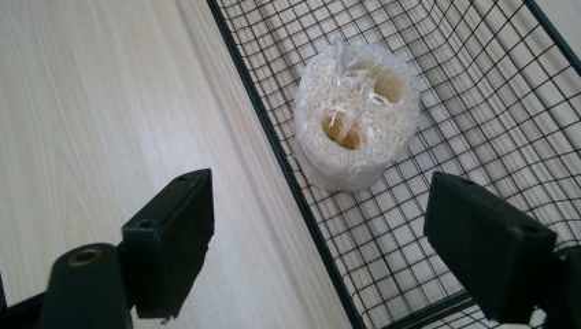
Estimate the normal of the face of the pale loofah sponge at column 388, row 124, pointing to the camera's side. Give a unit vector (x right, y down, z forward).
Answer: [0.06, -0.01, -1.00]
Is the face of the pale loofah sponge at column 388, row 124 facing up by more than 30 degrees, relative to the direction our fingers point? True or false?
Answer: False
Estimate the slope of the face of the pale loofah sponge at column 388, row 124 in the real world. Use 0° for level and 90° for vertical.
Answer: 14 degrees
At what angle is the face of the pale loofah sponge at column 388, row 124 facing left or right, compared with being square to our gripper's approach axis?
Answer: Right by 3 degrees
